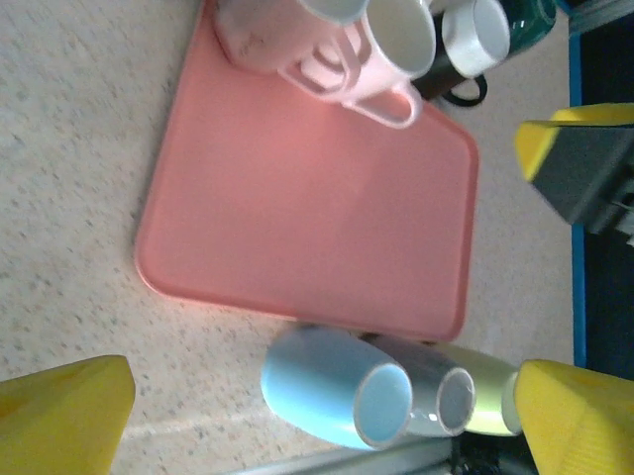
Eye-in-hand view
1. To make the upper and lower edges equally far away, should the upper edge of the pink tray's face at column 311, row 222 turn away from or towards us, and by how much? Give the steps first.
Normal (right, down, forward): [0.58, -0.06, -0.81]
Result: Turn it towards us by 6°.
